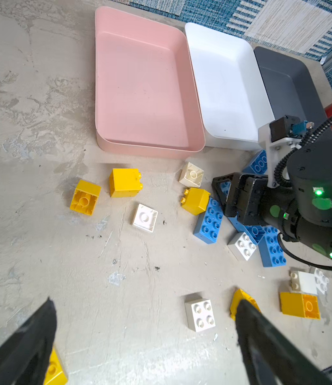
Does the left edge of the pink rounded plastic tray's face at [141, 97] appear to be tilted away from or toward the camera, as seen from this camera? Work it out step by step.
Normal (right, down, forward): x=0.40, y=-0.31, z=-0.86
Result: Toward

